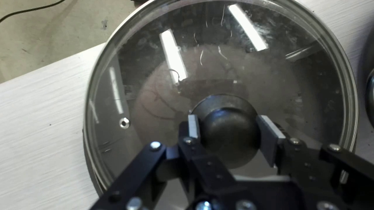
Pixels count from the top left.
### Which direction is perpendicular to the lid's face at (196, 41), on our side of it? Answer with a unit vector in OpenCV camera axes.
[0.01, 0.13, -0.99]

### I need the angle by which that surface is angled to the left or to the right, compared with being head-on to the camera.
right by 3 degrees

